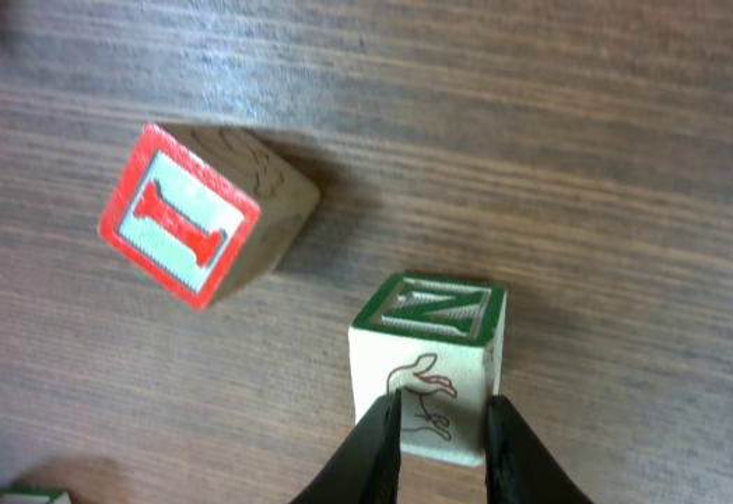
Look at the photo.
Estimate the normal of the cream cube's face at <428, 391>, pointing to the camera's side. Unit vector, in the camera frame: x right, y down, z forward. [-0.38, 0.26, -0.89]
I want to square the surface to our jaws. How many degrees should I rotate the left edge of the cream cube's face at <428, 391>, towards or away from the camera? Turn it 13 degrees towards the camera.
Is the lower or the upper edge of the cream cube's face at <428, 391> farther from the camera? Lower.
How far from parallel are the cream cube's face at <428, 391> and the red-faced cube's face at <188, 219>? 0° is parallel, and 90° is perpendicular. 5 degrees.
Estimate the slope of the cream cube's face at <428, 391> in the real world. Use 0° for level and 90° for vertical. 5 degrees.
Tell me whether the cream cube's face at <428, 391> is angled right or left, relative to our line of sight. Left.
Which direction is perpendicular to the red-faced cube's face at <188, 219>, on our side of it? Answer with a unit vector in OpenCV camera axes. [-0.30, 0.26, -0.92]
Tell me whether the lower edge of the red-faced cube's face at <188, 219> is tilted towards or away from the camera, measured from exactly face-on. Away.
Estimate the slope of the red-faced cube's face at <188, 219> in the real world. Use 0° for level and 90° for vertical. 1 degree.
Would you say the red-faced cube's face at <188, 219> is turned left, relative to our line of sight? Yes.
